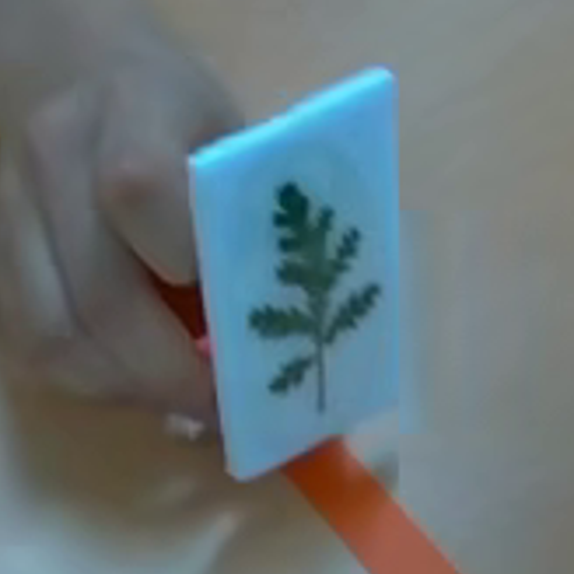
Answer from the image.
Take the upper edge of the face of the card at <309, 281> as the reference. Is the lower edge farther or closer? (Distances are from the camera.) farther
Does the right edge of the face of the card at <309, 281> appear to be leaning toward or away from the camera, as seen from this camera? away from the camera
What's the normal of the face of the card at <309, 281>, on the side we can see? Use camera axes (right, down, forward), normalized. x=0.61, y=0.43, z=-0.67
